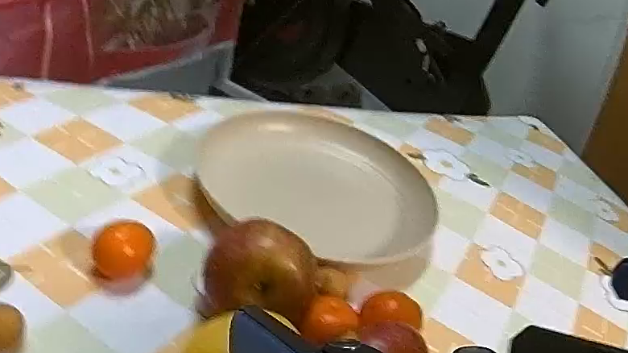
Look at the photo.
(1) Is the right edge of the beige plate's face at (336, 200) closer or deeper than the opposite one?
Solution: deeper
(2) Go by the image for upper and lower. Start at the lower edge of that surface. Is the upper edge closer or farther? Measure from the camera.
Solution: farther
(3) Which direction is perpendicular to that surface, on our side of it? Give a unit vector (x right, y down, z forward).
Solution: [0.27, -0.80, -0.54]
